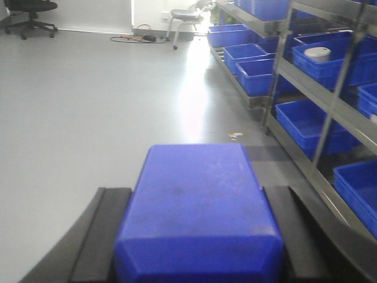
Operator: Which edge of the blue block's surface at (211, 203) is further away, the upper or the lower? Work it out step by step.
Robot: Normal (right, down, forward): x=-0.01, y=-0.86, z=-0.51
Result: upper
